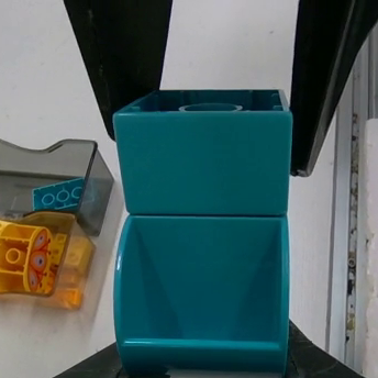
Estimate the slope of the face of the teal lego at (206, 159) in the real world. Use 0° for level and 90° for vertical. 50 degrees
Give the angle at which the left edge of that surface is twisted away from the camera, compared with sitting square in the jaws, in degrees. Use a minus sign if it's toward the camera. 4
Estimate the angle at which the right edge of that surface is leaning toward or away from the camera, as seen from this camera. Toward the camera by 7 degrees
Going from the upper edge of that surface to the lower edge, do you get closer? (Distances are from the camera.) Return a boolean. False
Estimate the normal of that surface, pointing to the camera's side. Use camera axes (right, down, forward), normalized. (-0.16, 0.33, -0.93)
